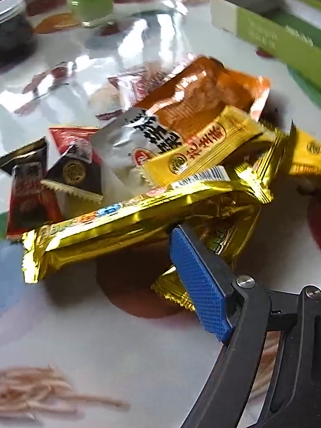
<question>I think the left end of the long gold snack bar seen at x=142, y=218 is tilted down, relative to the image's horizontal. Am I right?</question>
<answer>Yes</answer>
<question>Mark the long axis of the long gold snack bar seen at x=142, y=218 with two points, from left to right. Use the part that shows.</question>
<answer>x=18, y=256 and x=261, y=169</answer>
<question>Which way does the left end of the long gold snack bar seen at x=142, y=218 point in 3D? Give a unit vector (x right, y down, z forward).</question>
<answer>x=-0.94, y=0.34, z=0.01</answer>
